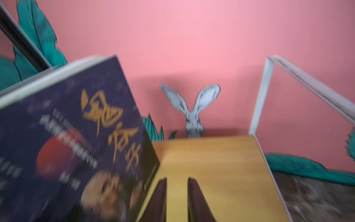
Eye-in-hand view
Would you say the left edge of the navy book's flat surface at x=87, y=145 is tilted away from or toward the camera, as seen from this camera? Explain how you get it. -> Normal (right, down, forward): (0.92, -0.01, -0.39)
Result: Toward the camera
